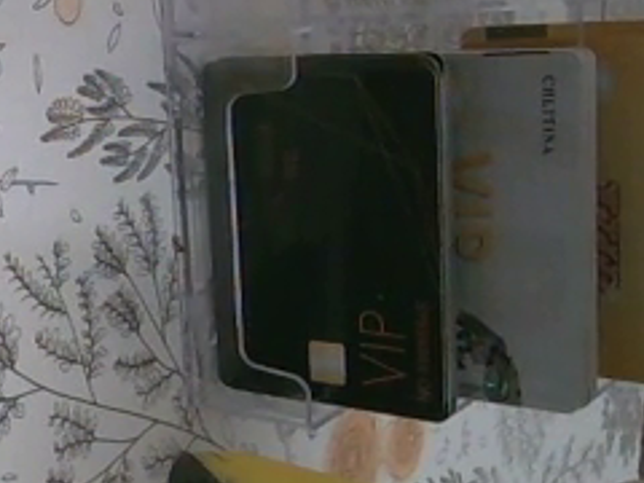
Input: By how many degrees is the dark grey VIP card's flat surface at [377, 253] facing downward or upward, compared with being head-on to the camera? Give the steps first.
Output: Normal (right, down, forward): [-0.16, 0.27, -0.95]
Result: 16 degrees downward
